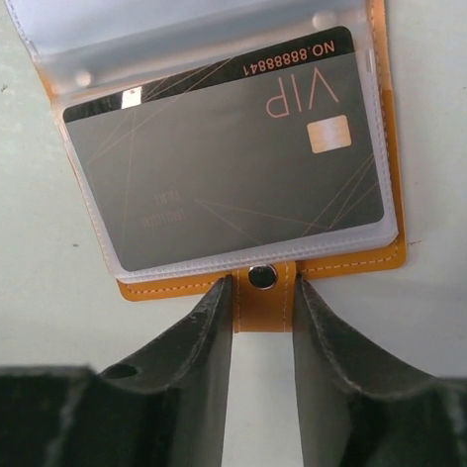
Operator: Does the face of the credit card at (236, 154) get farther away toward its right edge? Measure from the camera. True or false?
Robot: false
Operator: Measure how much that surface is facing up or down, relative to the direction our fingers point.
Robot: 29° up
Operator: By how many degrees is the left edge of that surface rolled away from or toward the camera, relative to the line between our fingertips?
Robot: 6° away
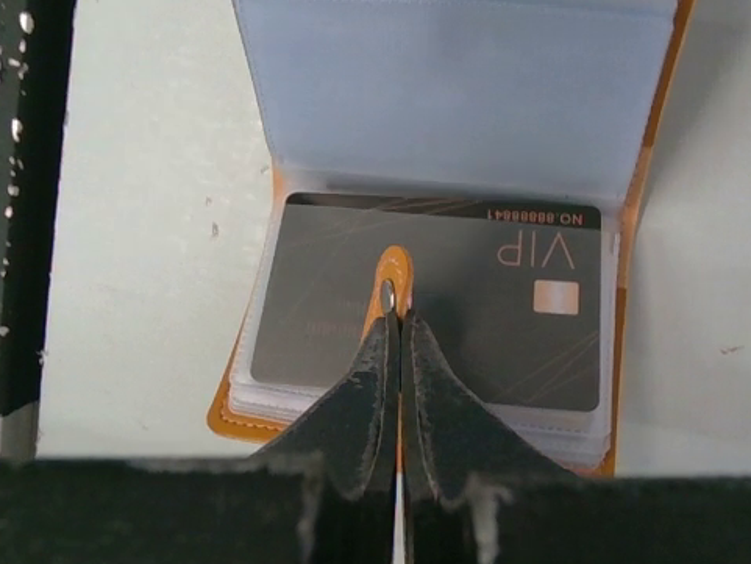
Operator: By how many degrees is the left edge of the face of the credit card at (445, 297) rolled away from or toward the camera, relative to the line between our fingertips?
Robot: 8° away
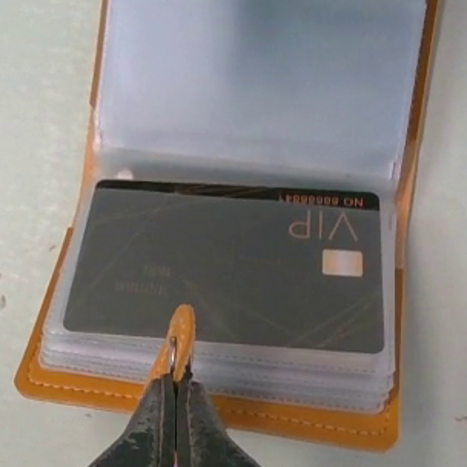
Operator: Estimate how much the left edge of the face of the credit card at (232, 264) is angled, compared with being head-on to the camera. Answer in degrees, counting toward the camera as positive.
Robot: -1
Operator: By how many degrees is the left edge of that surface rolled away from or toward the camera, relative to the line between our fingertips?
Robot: 5° away
